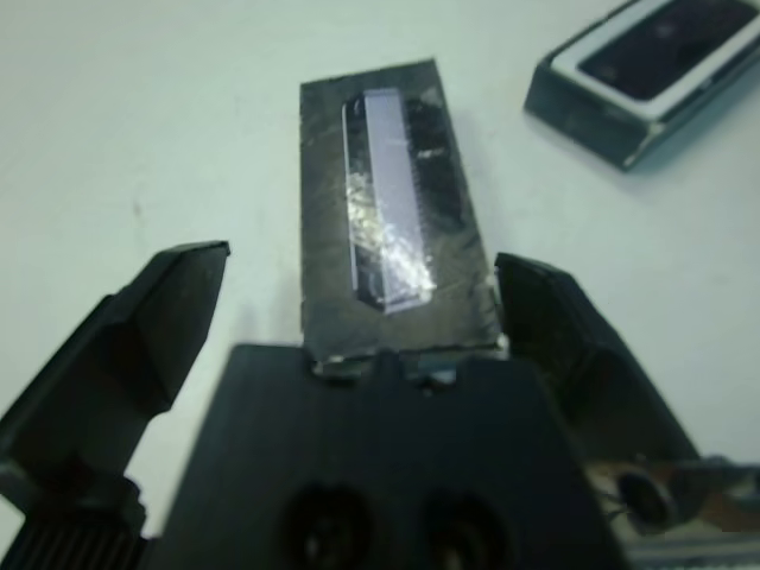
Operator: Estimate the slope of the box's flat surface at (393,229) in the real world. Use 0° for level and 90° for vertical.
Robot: 3°
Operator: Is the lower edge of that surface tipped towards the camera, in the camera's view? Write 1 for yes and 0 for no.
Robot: 1
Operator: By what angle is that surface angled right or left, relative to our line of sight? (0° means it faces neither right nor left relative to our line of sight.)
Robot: left by 3°
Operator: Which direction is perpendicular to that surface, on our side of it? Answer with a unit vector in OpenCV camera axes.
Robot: [-0.08, -0.43, -0.90]
